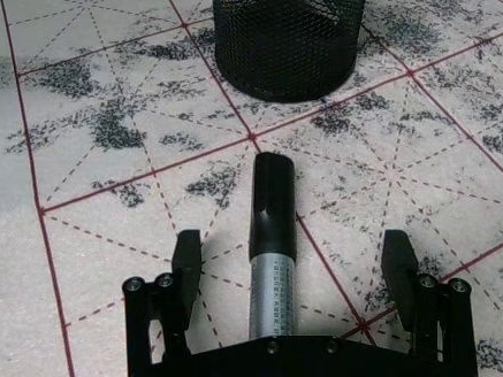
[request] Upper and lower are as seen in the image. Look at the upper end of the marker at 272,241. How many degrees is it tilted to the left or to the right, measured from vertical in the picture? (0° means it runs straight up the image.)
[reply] Right by 2 degrees.
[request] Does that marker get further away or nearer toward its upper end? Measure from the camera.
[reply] Further away.
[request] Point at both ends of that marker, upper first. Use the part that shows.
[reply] 274,153 and 269,338
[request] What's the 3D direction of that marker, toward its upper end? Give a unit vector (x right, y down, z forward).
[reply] x=0.05, y=-0.89, z=0.46
